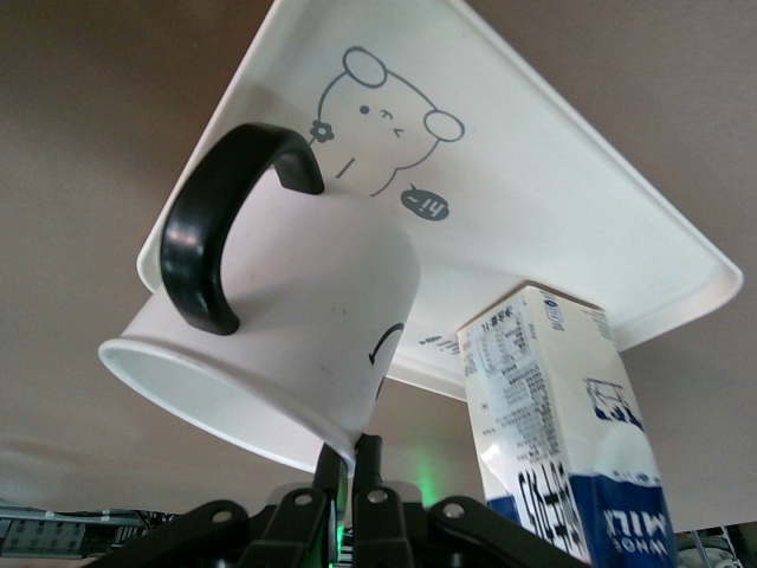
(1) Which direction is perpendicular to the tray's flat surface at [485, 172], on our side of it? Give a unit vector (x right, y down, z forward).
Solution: (0.02, 0.79, -0.61)
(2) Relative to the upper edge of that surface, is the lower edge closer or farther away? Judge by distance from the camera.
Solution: farther away
